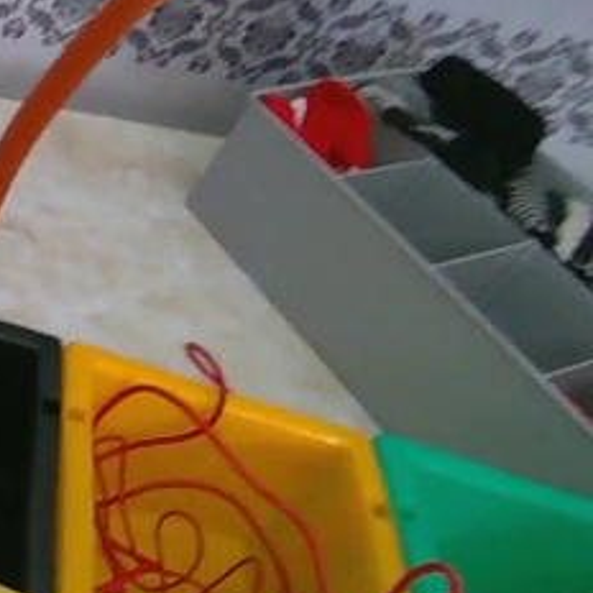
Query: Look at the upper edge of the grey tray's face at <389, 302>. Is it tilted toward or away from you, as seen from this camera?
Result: toward
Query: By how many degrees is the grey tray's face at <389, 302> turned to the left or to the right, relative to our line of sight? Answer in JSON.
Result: {"direction": "left", "degrees": 38}
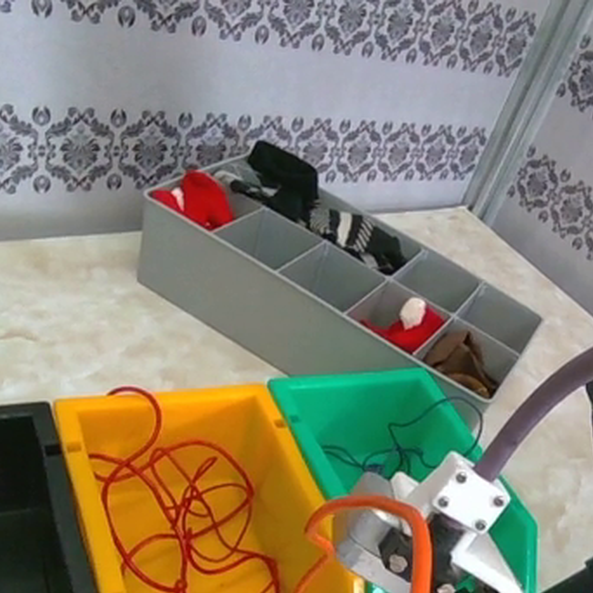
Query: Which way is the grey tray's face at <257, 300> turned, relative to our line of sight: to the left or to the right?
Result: left
